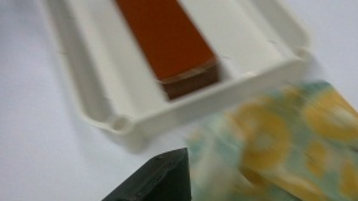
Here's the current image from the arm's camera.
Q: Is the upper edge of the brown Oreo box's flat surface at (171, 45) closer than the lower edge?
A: No
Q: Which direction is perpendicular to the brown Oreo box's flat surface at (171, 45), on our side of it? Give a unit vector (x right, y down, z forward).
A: (-0.19, -0.58, -0.79)
